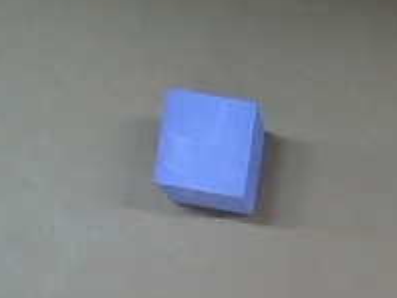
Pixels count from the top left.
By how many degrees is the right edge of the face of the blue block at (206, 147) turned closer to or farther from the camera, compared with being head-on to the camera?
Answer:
9° closer to the camera
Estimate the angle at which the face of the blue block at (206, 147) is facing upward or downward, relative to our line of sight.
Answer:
14° upward
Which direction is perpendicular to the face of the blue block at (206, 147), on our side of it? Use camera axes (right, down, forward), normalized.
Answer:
[-0.16, -0.24, -0.96]
